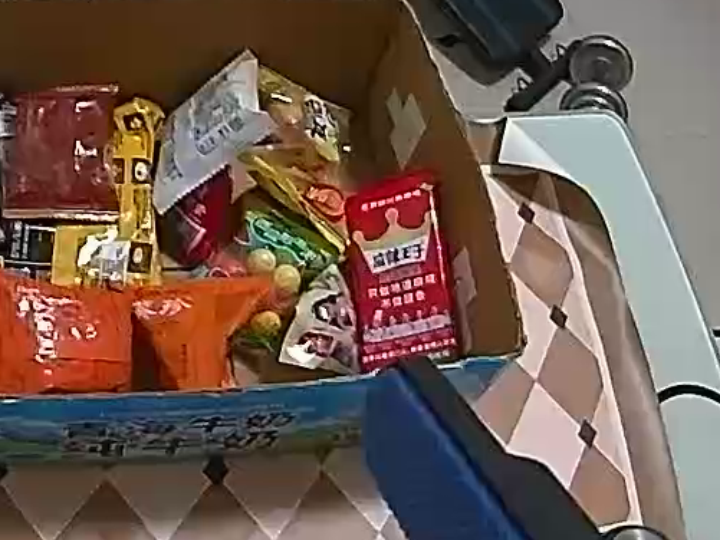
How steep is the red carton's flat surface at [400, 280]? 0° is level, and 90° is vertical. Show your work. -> Normal (right, down, forward): x=-0.35, y=-0.23, z=-0.91
Up: x=0.28, y=-0.51, z=-0.81
Result: 41°.
